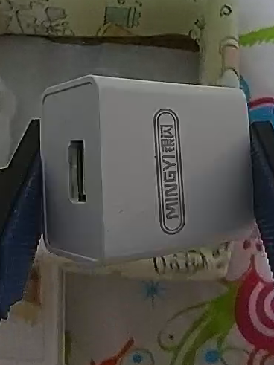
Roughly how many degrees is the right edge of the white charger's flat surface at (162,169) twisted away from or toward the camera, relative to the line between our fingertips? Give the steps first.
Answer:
Normal (right, down, forward): (0.51, -0.08, -0.86)
Line between the fingertips: (1.00, 0.01, -0.03)
Result: 32 deg away
